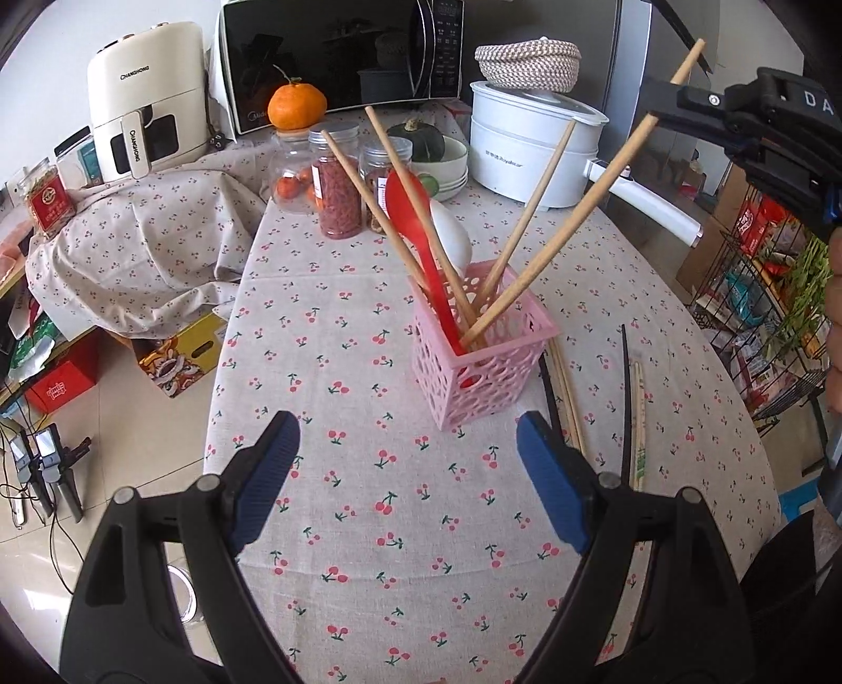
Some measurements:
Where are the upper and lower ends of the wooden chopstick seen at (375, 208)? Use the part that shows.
(322, 130) and (427, 289)

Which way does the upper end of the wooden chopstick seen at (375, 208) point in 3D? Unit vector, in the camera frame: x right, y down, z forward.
x=-0.51, y=-0.76, z=-0.40

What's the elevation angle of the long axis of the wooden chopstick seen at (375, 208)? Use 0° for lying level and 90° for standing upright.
49 degrees

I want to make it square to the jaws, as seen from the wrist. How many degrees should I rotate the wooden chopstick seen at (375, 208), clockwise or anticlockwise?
turn it clockwise by 33 degrees

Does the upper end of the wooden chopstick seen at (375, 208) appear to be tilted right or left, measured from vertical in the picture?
left

